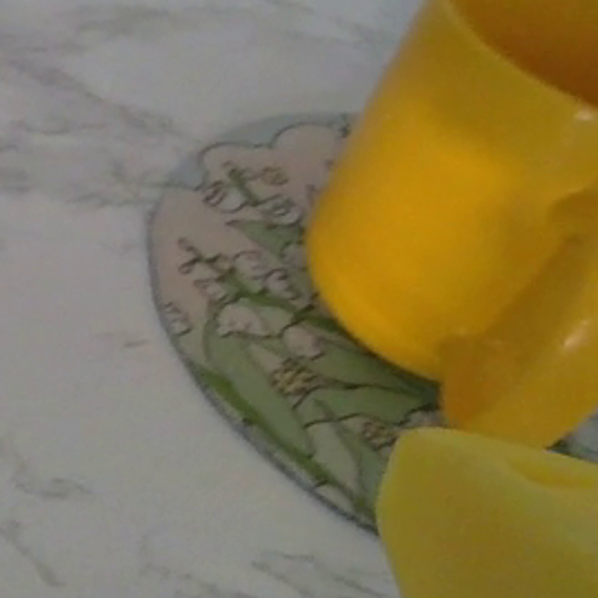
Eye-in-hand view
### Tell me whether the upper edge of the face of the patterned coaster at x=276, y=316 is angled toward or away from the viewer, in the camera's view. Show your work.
Normal (right, down, forward): [0.34, -0.65, -0.68]
Result: away

